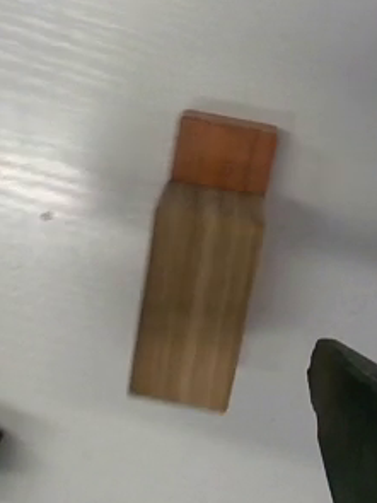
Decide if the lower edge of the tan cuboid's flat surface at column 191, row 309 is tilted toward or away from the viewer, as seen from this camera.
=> Away
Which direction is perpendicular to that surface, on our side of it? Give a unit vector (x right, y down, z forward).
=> x=-0.04, y=0.34, z=-0.94
